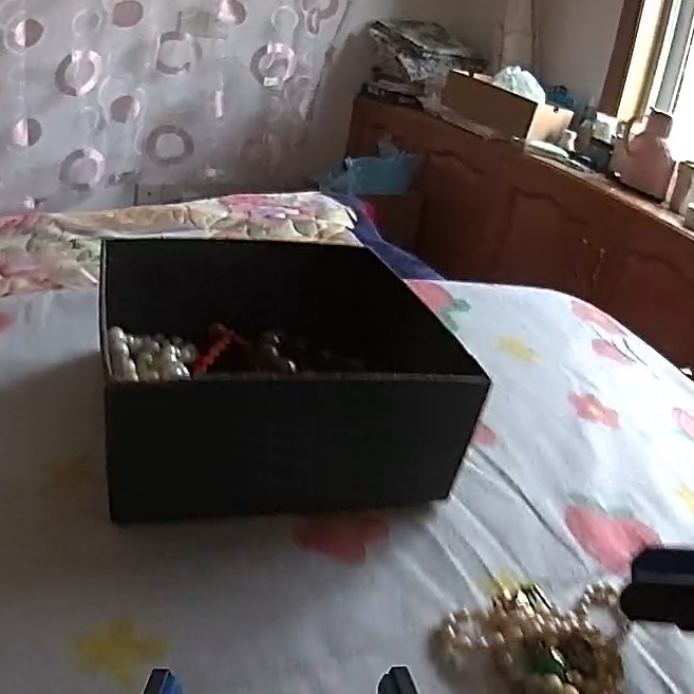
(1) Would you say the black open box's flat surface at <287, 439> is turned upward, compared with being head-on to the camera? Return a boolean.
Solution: false
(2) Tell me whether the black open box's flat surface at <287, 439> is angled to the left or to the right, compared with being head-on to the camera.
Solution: right
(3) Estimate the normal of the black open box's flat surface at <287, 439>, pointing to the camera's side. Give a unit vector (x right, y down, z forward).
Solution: (0.33, 0.50, -0.80)
